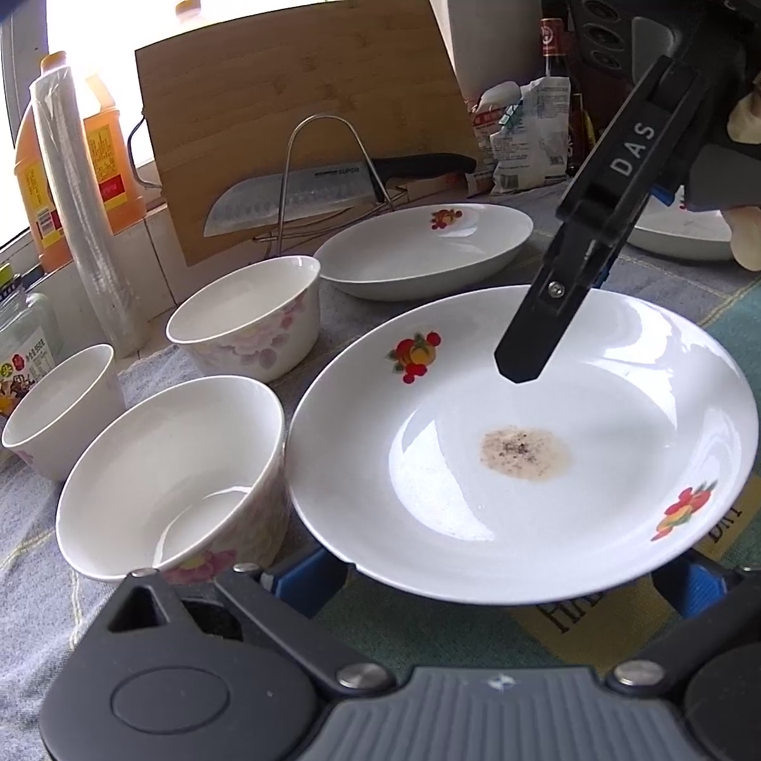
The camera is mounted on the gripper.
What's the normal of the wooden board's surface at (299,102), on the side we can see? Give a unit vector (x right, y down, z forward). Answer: [0.40, 0.12, -0.91]
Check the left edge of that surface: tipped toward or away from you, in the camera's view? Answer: toward me
